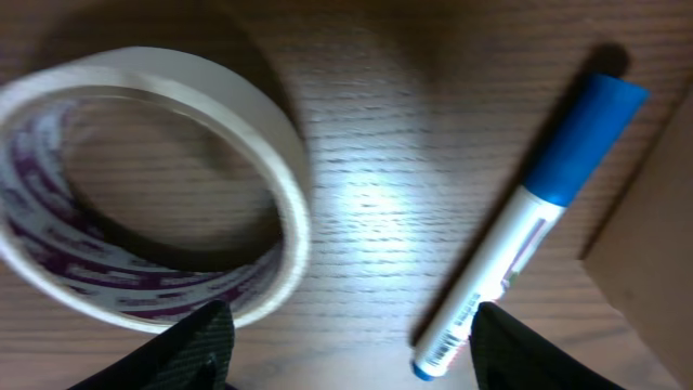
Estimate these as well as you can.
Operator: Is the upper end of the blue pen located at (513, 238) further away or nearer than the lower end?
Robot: Nearer
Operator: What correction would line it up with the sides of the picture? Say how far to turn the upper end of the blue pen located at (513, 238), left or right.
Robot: Turn it left by 36°
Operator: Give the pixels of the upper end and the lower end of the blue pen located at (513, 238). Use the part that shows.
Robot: (624, 81) and (415, 374)
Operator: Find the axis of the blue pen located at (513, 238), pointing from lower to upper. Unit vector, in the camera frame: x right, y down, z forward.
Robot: [0.31, -0.81, -0.49]
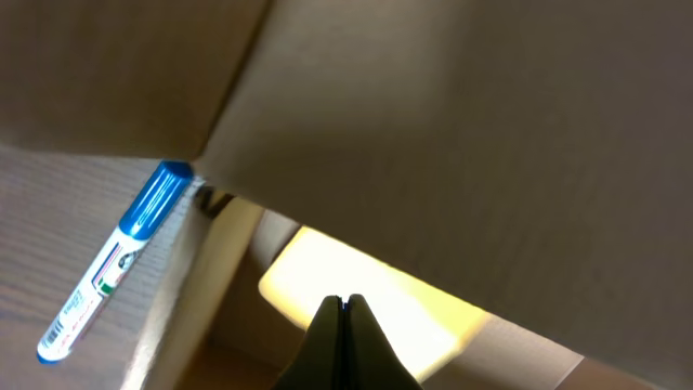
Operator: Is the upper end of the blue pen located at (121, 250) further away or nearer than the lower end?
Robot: Nearer
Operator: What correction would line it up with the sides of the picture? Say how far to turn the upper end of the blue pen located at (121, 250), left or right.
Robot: Turn it left by 35°
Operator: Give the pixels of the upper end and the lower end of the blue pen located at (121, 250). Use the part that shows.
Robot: (182, 161) and (43, 362)
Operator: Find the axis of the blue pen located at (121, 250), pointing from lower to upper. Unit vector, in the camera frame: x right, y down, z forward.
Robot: [0.65, -0.70, -0.29]
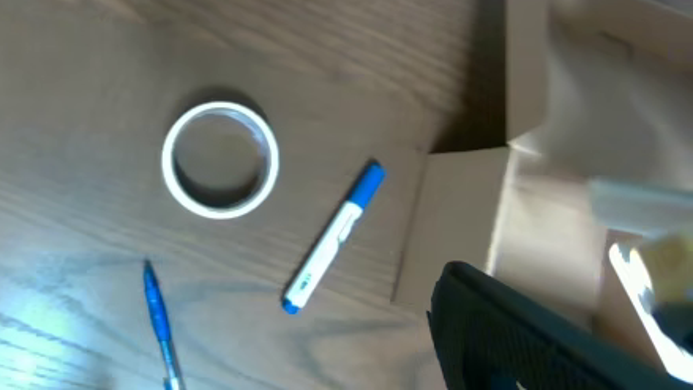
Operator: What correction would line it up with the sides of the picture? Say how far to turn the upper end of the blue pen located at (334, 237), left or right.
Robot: Turn it left by 33°
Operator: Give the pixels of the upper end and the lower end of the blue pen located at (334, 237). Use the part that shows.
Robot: (380, 165) and (286, 311)
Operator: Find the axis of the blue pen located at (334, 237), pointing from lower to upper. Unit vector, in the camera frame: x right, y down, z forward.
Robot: [0.53, -0.82, 0.20]
